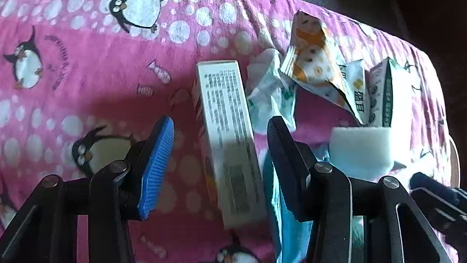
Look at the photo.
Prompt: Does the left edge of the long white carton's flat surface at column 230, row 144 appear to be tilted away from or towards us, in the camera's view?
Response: towards

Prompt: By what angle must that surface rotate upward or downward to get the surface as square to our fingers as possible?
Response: turn it down by 39°

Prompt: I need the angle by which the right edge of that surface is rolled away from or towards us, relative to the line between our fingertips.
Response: away by 8°

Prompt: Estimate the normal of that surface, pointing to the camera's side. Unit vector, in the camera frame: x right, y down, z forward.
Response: (0.21, -0.14, -0.97)

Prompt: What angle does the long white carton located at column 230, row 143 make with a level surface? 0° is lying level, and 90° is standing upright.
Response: 0°

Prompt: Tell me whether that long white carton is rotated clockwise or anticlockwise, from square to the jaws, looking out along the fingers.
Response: anticlockwise

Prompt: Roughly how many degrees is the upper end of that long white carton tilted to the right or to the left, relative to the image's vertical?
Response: left by 11°

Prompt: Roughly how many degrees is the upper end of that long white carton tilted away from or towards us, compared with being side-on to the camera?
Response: away by 3°

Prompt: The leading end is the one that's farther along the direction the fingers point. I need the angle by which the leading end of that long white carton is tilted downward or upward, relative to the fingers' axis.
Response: up by 53°

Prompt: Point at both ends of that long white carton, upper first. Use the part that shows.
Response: column 213, row 59 and column 247, row 226

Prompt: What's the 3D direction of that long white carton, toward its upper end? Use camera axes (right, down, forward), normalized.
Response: (-0.20, -0.98, 0.09)

